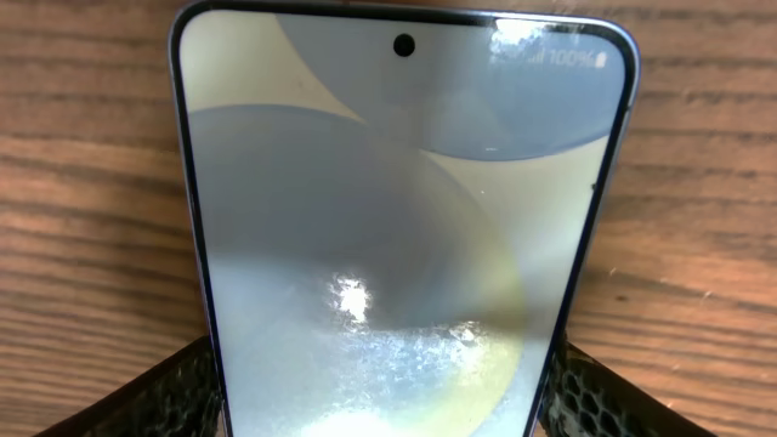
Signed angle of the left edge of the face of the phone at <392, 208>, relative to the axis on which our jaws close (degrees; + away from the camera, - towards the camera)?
0
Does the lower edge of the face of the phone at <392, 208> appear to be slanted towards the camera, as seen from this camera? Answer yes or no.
no
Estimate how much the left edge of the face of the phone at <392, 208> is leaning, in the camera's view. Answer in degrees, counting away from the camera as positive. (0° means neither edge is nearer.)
-1
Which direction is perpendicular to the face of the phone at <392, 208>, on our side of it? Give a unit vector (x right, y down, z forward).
[0.00, 0.38, -0.93]
